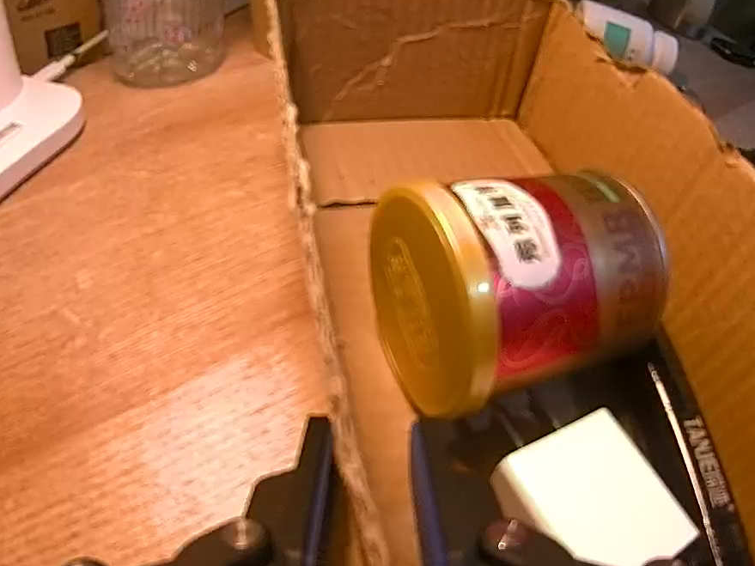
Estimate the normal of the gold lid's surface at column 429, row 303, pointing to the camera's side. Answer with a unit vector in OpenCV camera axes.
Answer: [-0.91, 0.20, -0.36]
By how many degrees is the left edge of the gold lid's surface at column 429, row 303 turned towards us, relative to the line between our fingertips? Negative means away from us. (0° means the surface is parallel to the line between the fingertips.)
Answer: -67
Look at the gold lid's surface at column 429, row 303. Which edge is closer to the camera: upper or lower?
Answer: The upper edge.
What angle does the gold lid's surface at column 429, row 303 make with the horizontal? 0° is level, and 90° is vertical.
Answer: 89 degrees.
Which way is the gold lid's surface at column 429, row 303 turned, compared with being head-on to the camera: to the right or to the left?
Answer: To the left.
